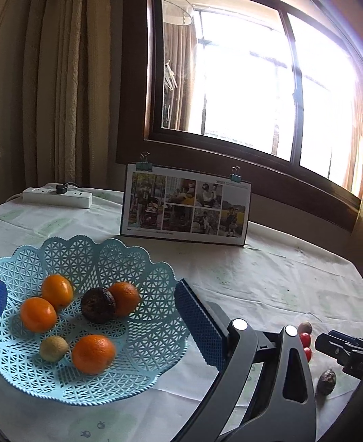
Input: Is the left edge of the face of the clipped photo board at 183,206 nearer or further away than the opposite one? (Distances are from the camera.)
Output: nearer
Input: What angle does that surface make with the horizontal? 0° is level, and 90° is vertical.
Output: 72°
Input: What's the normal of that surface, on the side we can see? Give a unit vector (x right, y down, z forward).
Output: (0.31, 0.12, -0.94)
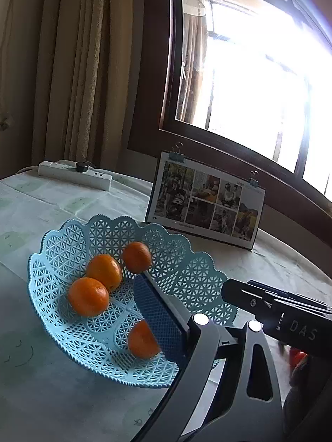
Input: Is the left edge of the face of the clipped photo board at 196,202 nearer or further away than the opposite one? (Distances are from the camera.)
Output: nearer
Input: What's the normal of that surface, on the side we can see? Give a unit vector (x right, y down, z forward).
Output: (0.28, 0.17, -0.94)
